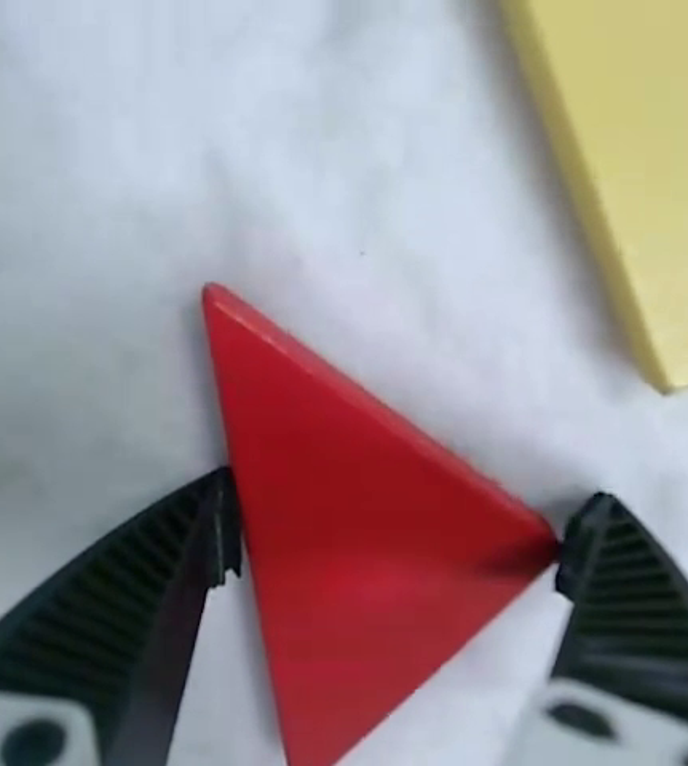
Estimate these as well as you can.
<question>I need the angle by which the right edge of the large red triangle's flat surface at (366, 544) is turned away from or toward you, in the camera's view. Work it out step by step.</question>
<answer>Normal (right, down, forward): [0.01, 0.39, -0.92]
Result: 2 degrees away</answer>
